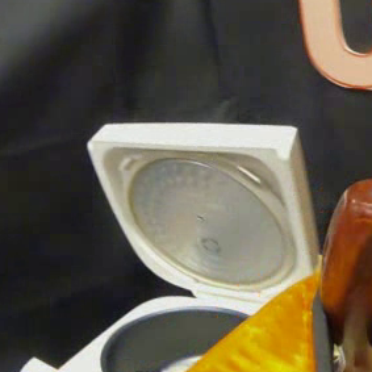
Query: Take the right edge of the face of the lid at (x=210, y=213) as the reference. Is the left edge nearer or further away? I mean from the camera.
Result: further away
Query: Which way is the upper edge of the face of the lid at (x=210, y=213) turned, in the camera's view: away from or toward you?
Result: toward me
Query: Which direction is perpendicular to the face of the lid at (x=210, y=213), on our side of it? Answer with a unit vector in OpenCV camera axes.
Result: [-0.59, 0.50, -0.63]
